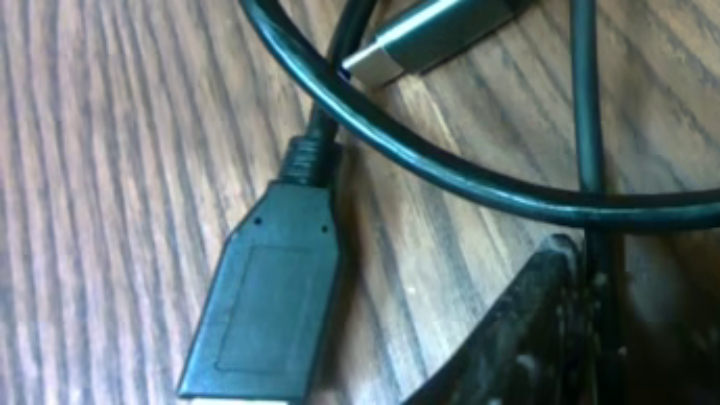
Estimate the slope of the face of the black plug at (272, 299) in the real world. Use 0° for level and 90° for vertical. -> 11°.
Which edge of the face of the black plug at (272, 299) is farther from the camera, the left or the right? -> The left edge.
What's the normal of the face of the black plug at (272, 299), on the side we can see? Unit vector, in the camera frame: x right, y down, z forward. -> (-0.30, -0.19, -0.93)
